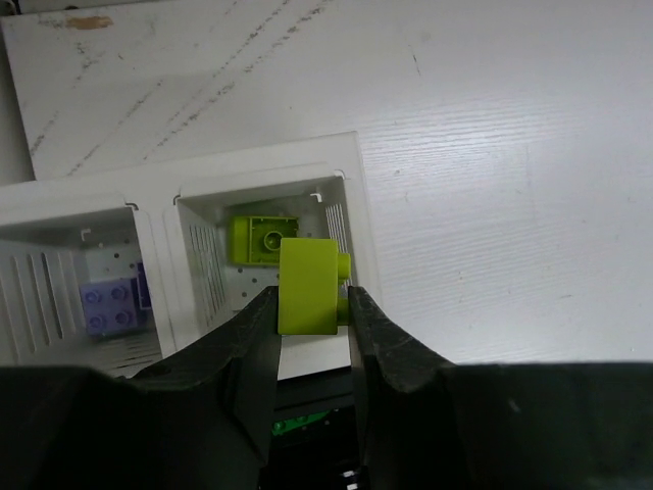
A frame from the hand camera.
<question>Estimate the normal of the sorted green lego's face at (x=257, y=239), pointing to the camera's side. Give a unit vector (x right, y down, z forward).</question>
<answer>(0.14, 0.09, -0.99)</answer>
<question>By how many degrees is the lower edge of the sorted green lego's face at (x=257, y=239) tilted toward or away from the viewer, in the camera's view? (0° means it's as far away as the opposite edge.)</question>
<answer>4 deg away</answer>
